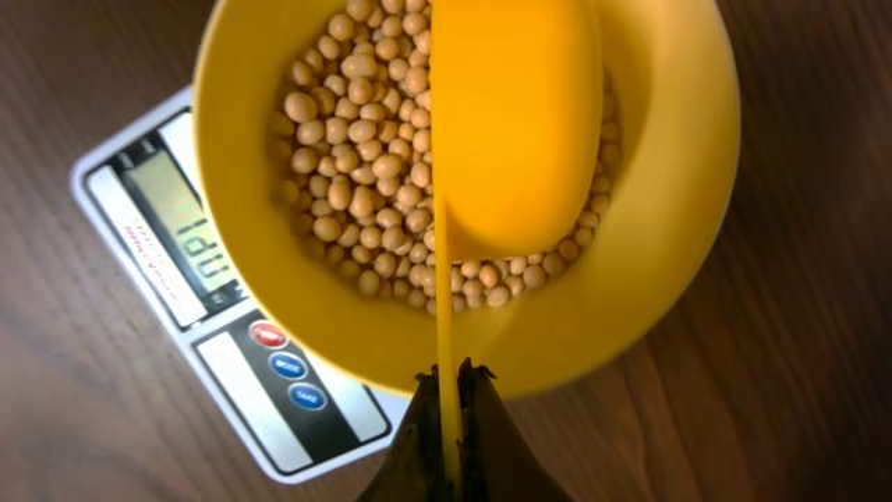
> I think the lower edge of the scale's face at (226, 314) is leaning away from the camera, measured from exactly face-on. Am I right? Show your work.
Normal (right, down, forward): [-0.08, 0.24, -0.97]
Result: Yep
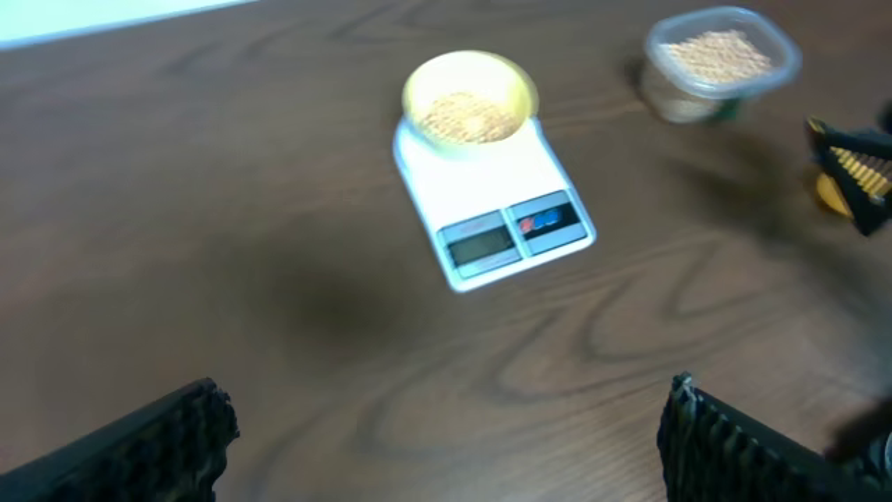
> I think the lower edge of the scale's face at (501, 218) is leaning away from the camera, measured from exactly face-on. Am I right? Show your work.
Normal (right, down, forward): [0.12, -0.36, -0.92]
Result: Nope
